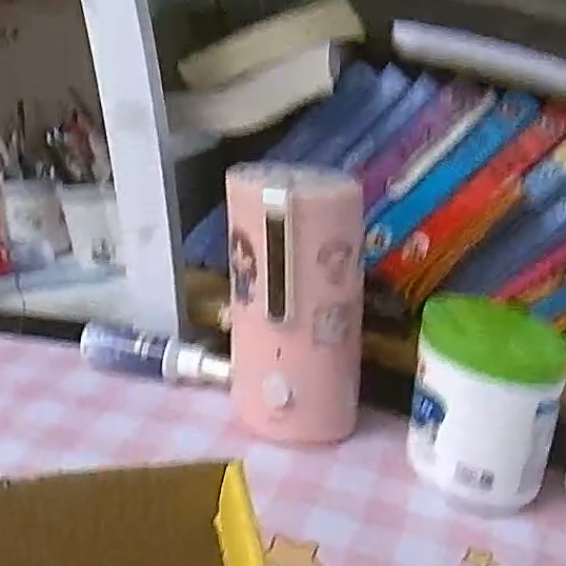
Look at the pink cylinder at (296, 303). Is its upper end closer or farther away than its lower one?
closer
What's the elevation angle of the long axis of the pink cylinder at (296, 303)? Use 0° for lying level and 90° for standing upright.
88 degrees
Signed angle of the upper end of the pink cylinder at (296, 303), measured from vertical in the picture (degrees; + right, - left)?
-1
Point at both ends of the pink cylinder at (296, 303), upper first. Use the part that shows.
(288, 163) and (295, 444)
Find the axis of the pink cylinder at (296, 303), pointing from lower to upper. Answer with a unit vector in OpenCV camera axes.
[0.01, -0.95, -0.31]
